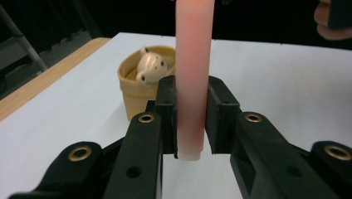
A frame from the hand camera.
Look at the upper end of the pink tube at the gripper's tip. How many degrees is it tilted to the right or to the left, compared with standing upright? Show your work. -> Ends: upper (195, 0); lower (189, 160)
Axis, lower to upper (right, down, forward): [0.01, -0.95, -0.30]
Up: [-0.12, -0.71, -0.69]
Result: Right by 7 degrees.
